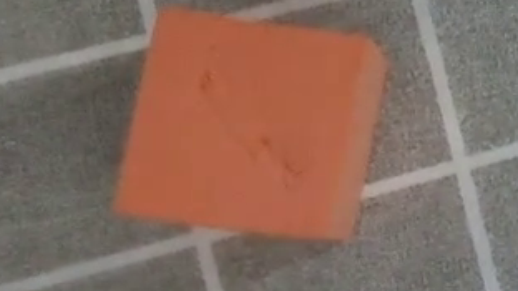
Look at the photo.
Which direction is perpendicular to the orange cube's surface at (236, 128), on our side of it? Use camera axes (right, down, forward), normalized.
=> [-0.15, -0.05, -0.99]
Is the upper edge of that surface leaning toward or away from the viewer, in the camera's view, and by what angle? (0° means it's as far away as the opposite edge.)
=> away by 3 degrees
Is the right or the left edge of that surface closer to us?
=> right
